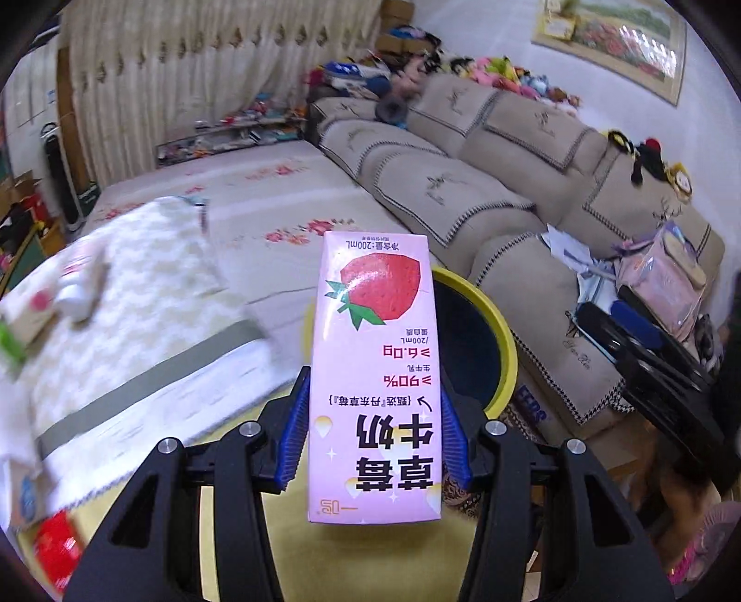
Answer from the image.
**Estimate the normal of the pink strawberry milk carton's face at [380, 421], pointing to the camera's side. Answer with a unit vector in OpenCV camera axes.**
(-0.01, -0.36, -0.93)

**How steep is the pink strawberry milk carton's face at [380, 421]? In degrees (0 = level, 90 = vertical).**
23°

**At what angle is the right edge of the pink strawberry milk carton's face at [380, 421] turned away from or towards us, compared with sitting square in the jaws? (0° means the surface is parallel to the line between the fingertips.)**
Towards us by 2°

